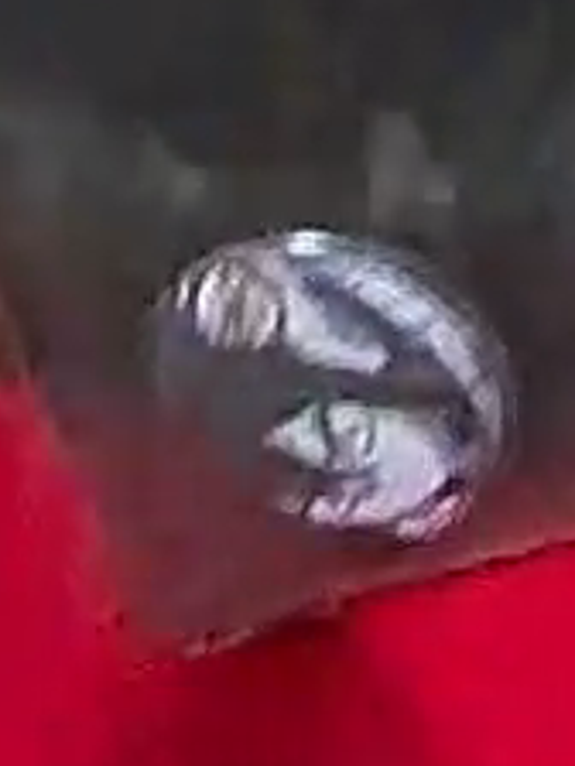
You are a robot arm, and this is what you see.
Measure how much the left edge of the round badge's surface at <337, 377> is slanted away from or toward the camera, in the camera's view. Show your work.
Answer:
Normal (right, down, forward): (0.02, 0.60, -0.80)
Result: 3° toward
